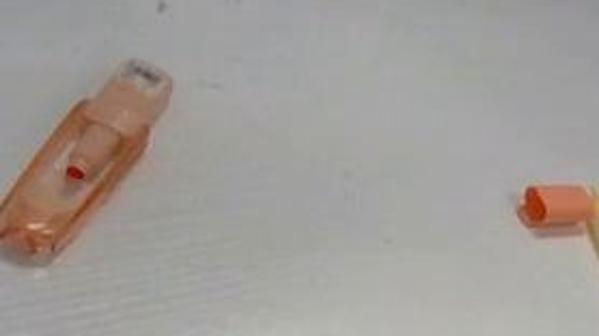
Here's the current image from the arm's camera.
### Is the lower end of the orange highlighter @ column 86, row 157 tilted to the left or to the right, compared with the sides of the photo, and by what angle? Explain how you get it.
Ends: lower column 13, row 251; upper column 157, row 66
Result: 38 degrees left

